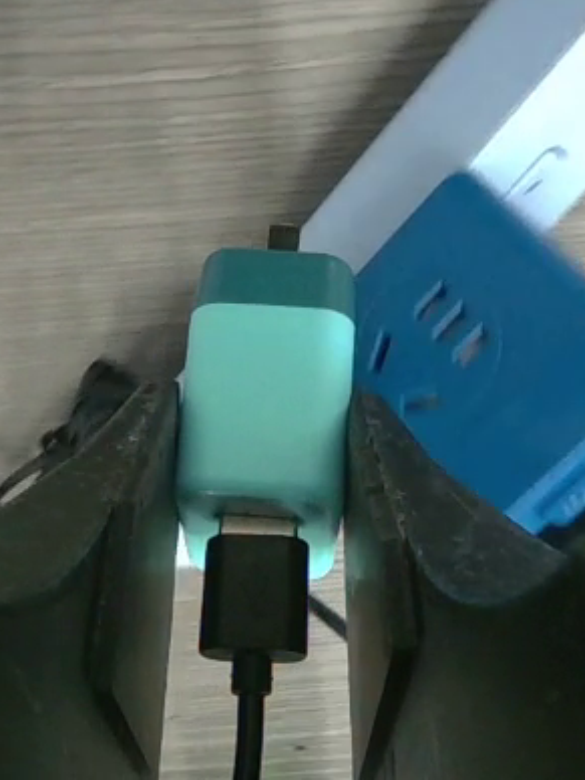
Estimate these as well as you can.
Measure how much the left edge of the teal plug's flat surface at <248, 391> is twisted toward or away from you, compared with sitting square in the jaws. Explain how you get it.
Normal (right, down, forward): (-0.01, -0.36, -0.93)
Line between the fingertips: (1.00, 0.00, 0.03)
Result: away by 2 deg
